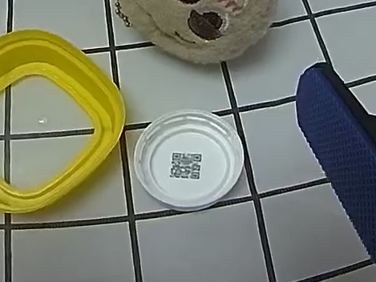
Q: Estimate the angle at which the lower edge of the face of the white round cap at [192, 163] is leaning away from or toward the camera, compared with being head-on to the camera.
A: 18° toward
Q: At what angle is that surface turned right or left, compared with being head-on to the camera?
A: 3° right
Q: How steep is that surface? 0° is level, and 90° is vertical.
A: 1°
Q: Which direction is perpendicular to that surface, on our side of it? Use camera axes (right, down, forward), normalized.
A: x=0.04, y=-0.36, z=-0.93
